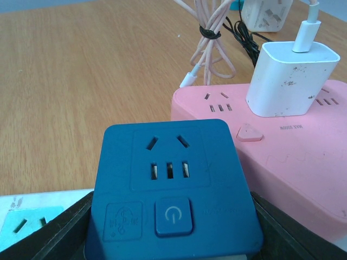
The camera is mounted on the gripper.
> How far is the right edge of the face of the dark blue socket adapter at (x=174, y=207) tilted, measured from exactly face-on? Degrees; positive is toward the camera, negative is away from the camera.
-2
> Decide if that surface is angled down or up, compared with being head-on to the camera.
Up.
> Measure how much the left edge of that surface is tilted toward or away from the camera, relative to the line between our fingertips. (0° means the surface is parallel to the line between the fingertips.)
Toward the camera by 1°.
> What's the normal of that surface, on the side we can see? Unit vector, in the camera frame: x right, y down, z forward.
[0.02, -0.65, -0.76]
